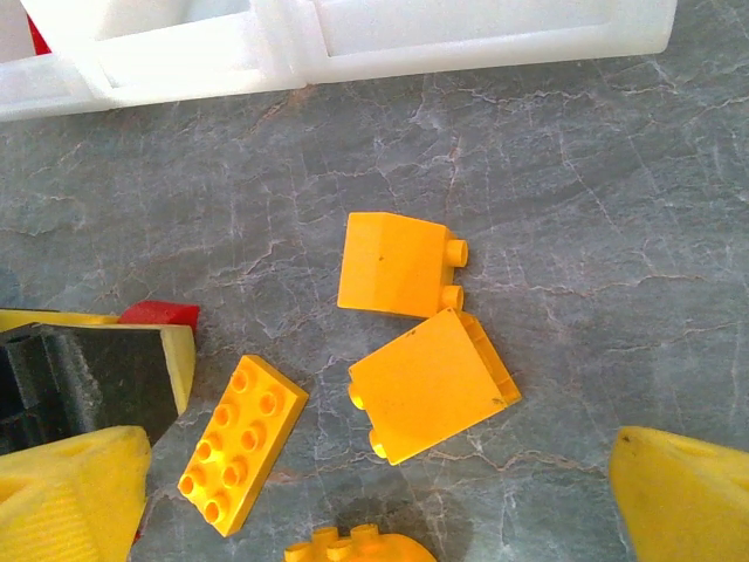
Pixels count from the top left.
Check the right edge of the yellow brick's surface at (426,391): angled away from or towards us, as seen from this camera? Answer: Towards.
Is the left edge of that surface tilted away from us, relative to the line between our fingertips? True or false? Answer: True.
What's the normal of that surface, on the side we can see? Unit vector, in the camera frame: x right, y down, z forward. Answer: (-0.42, -0.16, -0.89)
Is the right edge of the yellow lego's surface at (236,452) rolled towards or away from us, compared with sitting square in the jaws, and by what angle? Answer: Towards by 23°.
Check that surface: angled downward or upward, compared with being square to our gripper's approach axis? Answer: Up.
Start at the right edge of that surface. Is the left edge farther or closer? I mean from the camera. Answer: Farther.
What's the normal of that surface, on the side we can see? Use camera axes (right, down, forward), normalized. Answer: (-0.39, -0.16, -0.91)
